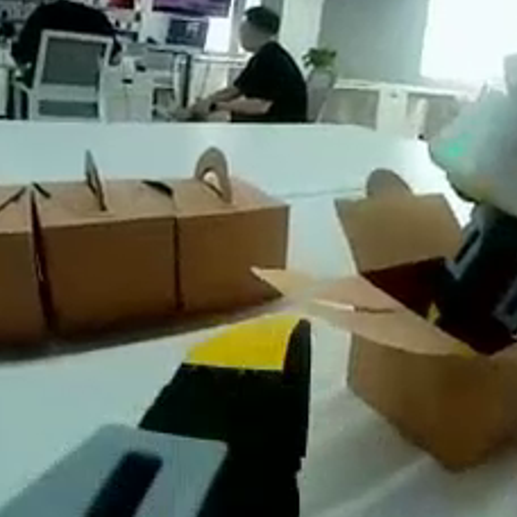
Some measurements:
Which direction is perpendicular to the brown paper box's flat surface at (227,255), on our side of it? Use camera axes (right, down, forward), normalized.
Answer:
(0.50, 0.38, -0.77)
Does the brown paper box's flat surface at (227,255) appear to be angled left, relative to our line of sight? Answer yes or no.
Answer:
no
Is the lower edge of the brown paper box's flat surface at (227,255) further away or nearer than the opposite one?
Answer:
further away
